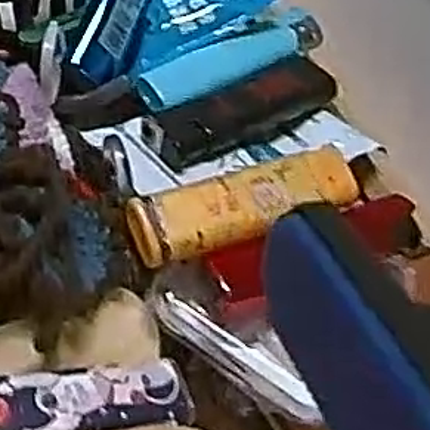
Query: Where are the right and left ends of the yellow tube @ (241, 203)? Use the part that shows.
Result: (350, 161) and (131, 242)
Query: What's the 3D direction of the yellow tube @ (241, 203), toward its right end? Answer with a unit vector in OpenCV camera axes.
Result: [0.83, -0.28, 0.49]
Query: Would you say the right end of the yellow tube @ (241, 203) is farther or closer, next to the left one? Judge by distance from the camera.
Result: farther
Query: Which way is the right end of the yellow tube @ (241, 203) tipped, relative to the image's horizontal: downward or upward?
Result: upward
